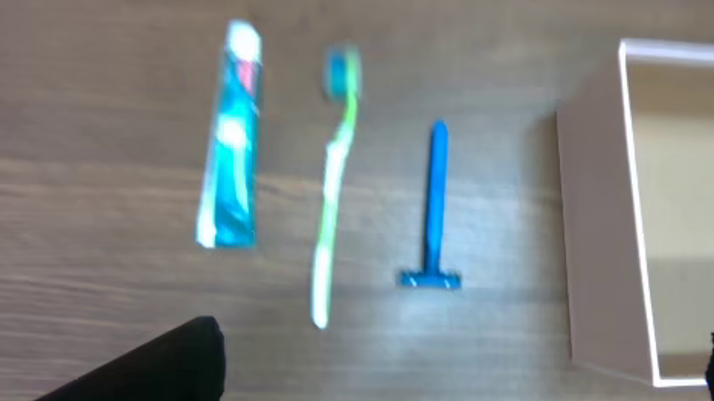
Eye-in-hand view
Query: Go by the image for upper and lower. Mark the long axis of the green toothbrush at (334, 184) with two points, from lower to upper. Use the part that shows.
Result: (314, 328) and (353, 46)
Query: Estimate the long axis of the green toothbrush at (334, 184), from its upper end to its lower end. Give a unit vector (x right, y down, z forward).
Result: [-0.11, 0.97, -0.20]
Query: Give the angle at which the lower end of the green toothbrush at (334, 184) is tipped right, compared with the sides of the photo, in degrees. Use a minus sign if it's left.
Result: -8
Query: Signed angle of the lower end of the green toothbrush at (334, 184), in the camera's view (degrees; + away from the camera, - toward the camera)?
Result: -14
